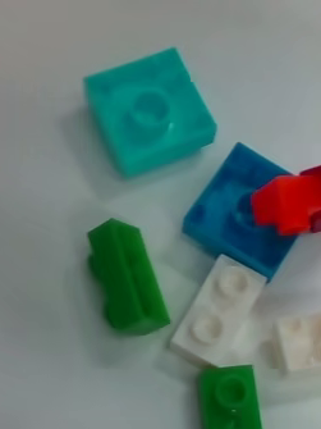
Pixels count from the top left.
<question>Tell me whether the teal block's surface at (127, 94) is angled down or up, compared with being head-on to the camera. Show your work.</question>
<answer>Normal (right, down, forward): x=0.05, y=-0.40, z=-0.92
Result: Up.</answer>
